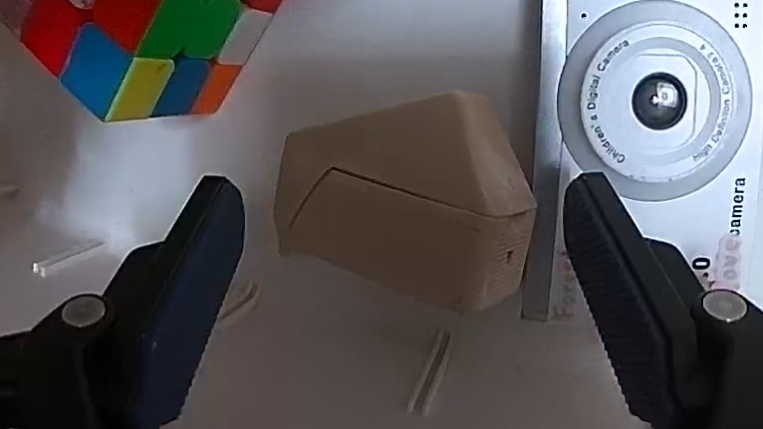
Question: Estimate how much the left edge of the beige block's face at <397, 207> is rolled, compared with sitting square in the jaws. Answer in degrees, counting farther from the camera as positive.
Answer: 17

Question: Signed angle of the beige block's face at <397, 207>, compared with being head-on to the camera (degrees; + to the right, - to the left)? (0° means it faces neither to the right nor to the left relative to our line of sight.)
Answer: -18

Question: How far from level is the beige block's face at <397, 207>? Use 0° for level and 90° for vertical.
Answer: 5 deg

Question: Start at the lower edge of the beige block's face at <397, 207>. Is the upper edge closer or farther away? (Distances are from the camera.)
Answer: Closer

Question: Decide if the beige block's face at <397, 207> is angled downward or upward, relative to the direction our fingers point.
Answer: Up

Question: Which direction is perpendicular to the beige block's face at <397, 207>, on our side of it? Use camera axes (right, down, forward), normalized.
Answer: (-0.33, 0.16, -0.93)

